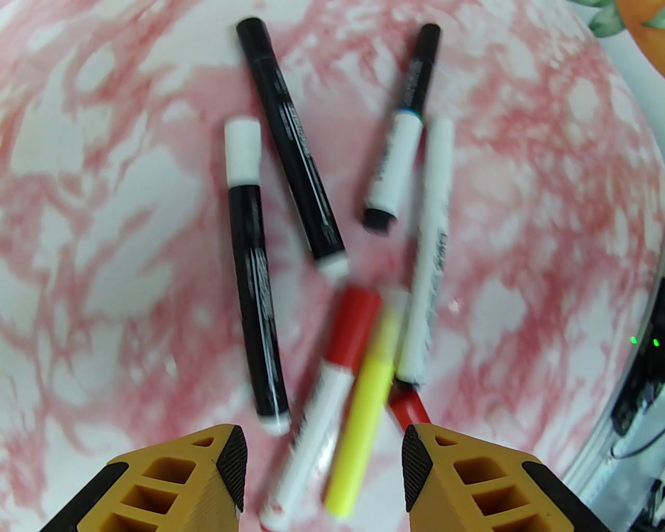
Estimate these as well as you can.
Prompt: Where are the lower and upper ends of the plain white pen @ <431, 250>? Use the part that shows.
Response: <409, 384> and <442, 116>

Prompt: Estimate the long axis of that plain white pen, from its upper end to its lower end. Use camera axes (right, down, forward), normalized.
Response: x=-0.16, y=0.98, z=-0.08

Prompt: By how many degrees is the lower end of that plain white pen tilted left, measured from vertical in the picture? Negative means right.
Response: 7

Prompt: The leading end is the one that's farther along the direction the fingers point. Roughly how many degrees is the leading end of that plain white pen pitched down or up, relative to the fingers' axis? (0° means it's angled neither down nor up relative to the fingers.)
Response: up by 59°

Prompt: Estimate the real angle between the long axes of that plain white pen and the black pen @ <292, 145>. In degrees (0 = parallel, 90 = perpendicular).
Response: 29°

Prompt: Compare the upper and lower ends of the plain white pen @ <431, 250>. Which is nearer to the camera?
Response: lower

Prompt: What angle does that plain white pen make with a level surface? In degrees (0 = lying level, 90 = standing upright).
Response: 1°

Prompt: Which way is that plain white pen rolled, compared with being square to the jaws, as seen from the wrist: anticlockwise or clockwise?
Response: clockwise

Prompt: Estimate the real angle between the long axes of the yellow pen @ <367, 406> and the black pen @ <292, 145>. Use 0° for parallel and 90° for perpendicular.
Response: 32°

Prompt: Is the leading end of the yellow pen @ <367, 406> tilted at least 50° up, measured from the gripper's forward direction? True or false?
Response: true

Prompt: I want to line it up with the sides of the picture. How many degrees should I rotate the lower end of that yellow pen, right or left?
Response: turn it right by 15°

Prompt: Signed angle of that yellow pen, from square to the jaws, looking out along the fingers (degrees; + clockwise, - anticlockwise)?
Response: 15

